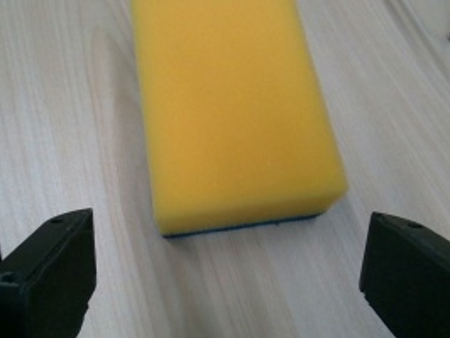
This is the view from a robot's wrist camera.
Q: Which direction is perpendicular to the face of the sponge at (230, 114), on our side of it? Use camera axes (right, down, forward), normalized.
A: x=0.09, y=-0.36, z=-0.93
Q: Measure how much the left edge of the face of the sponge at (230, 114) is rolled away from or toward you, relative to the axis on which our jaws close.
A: 0 deg
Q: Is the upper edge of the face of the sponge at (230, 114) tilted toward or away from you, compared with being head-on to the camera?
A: Away from me
